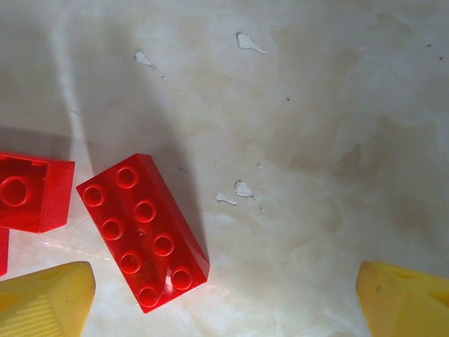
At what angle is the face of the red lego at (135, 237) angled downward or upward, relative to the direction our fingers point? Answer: Upward by 26°.
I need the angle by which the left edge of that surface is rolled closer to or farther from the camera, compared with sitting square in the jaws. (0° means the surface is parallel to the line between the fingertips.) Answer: Closer to the camera by 1°.
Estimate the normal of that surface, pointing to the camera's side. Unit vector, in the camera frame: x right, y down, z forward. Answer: (0.02, -0.01, -1.00)
